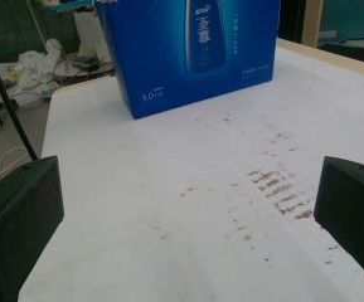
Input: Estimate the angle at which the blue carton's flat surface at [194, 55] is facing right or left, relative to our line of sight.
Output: 24° right
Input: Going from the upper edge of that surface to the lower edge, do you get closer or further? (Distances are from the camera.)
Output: further
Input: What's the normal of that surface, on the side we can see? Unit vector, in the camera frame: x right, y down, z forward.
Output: x=0.36, y=0.52, z=-0.78
